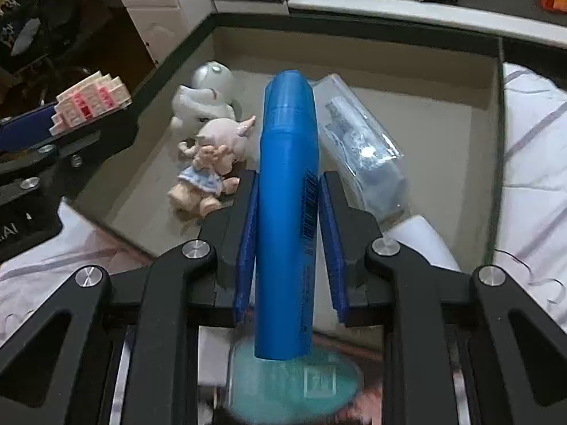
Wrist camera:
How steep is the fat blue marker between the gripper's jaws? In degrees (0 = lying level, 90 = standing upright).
14 degrees
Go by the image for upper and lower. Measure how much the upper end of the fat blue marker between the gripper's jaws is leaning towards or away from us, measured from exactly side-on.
15 degrees away from us
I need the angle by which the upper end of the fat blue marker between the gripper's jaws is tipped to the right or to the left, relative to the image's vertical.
2 degrees to the right
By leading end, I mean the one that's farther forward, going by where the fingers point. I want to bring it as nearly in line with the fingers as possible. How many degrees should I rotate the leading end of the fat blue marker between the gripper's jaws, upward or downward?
Turn it 43 degrees downward
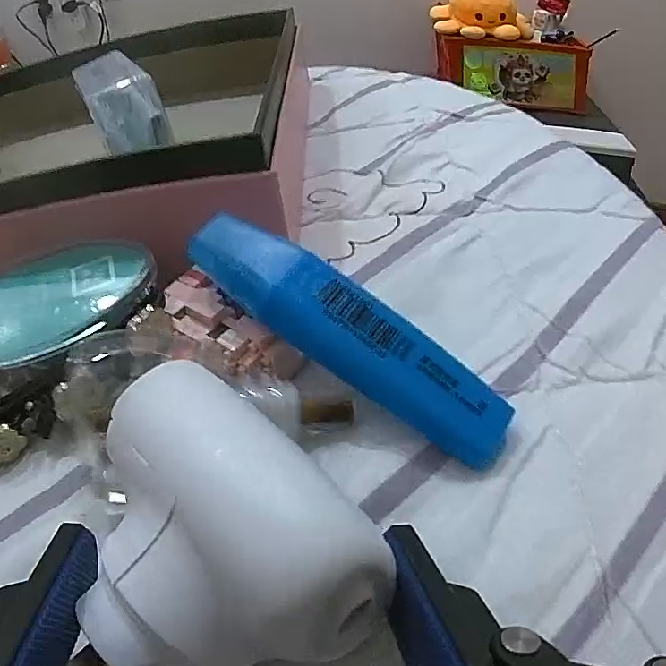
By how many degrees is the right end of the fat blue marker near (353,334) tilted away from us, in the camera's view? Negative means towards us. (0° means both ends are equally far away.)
-8
